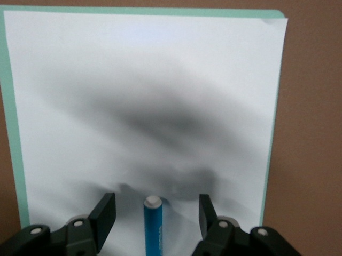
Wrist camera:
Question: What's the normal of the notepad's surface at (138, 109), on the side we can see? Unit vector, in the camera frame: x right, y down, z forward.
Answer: (-0.02, 0.19, -0.98)

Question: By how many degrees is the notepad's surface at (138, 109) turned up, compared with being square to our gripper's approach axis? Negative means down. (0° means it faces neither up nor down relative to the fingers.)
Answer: -4

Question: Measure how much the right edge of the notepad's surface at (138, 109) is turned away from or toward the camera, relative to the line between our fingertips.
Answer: 1° toward the camera

